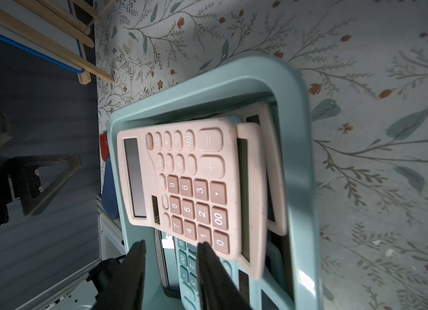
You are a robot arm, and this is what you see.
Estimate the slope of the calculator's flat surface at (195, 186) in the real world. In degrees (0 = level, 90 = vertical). 3°
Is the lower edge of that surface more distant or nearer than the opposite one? more distant
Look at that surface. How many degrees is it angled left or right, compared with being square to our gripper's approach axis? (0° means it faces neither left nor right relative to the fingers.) left by 40°
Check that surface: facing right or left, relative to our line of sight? left
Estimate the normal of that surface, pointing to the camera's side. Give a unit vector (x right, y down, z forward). [-0.45, 0.20, -0.87]
